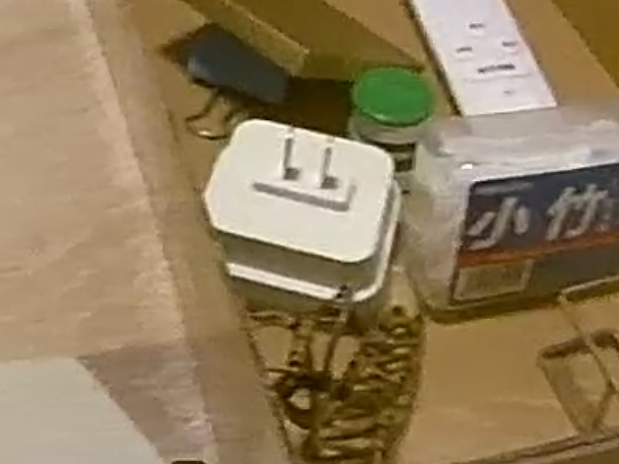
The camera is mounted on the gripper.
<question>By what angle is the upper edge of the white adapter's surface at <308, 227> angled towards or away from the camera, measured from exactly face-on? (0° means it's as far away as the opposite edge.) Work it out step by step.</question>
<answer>Normal (right, down, forward): [0.16, -0.65, -0.74]
Result: away from the camera by 41°</answer>
